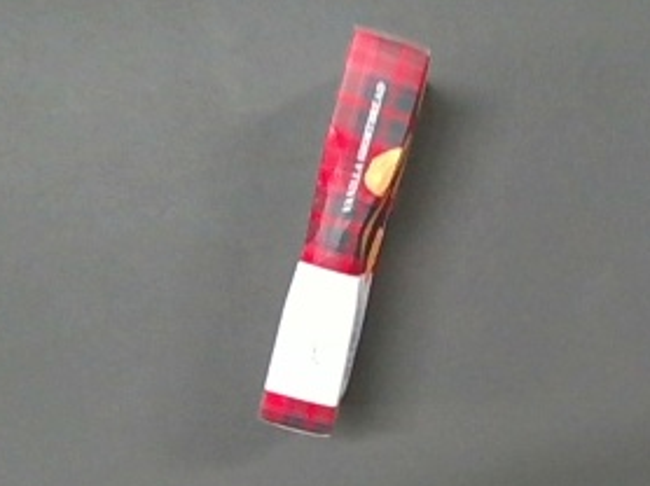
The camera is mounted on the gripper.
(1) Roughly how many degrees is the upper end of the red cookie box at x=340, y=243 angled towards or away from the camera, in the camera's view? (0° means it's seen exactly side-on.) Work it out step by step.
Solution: Ends: upper x=393, y=38; lower x=293, y=430
Axis, lower to upper (right, down, forward): (0.26, -0.97, 0.01)
Result: away from the camera by 1°
